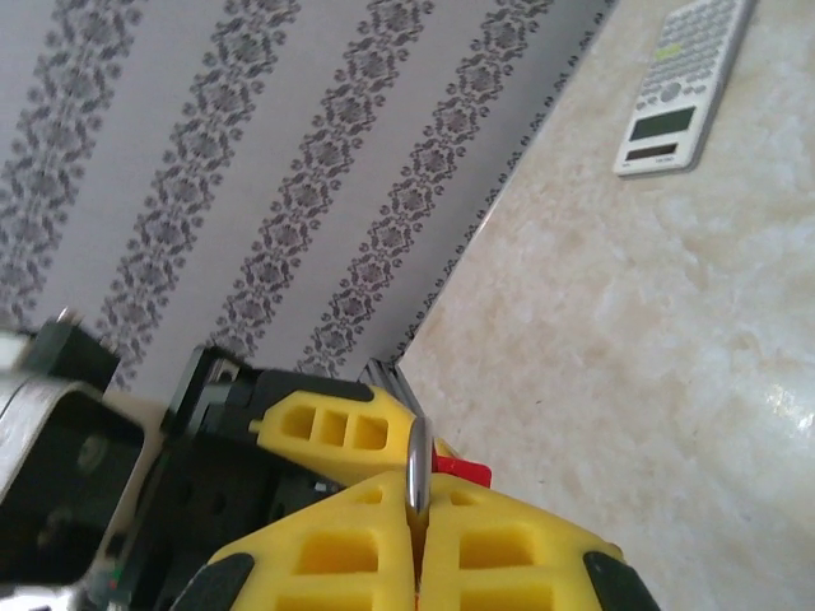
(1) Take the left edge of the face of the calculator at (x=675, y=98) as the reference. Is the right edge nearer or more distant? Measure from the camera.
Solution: Nearer
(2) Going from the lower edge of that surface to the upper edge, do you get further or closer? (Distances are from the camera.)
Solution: Further
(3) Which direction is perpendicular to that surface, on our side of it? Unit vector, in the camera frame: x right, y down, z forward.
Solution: (-0.82, -0.33, -0.46)
